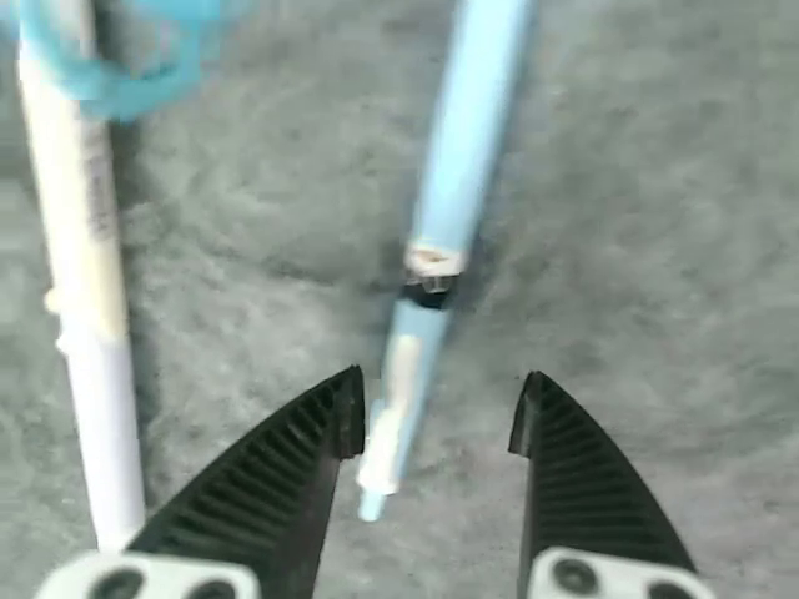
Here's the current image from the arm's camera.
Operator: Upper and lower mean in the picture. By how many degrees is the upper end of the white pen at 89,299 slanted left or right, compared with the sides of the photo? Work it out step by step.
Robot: Ends: upper 54,39; lower 124,547
Result: Left by 8 deg
